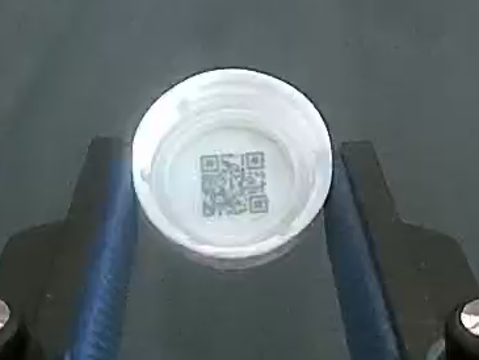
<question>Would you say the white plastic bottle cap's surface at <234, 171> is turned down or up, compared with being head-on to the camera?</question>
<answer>up</answer>
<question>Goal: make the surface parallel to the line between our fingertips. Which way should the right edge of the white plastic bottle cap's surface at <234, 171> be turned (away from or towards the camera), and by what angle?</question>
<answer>turn it 2° towards the camera</answer>
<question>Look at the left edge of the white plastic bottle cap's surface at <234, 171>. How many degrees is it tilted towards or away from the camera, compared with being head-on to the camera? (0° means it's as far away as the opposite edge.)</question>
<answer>3° towards</answer>
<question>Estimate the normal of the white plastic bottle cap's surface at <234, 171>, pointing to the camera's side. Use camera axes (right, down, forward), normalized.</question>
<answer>x=0.06, y=-0.33, z=-0.94</answer>
